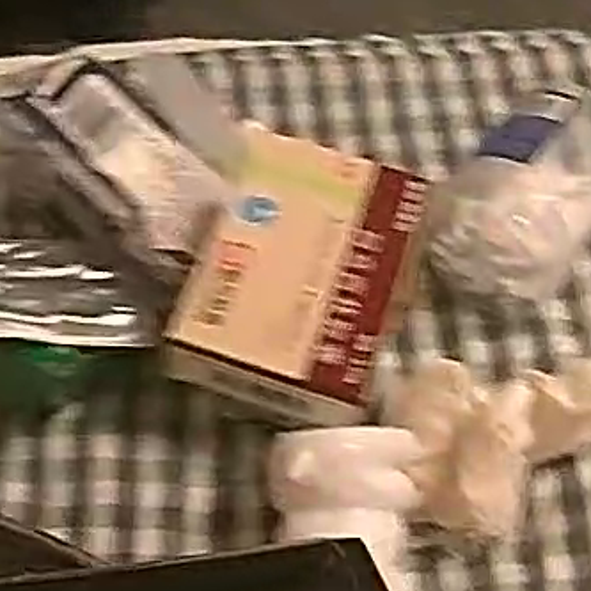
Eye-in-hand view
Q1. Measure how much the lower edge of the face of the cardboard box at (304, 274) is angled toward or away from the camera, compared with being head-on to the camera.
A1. 33° toward the camera.

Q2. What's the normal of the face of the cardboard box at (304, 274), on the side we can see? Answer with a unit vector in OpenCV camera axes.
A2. [0.09, -0.52, -0.85]

